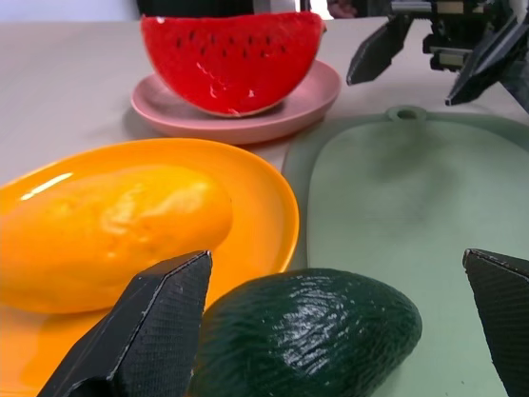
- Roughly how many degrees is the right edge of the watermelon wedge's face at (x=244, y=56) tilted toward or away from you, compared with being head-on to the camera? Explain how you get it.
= Normal (right, down, forward): (-0.11, 0.20, -0.97)
Result: toward me by 9°
